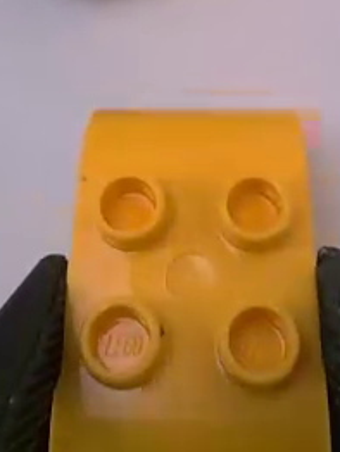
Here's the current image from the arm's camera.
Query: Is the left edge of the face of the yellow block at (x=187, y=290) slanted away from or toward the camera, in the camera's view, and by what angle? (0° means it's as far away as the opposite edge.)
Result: Away by 2°
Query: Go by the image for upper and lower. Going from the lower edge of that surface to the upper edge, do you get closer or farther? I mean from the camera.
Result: Farther
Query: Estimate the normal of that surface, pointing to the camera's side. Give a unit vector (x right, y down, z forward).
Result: [-0.05, -0.30, -0.95]
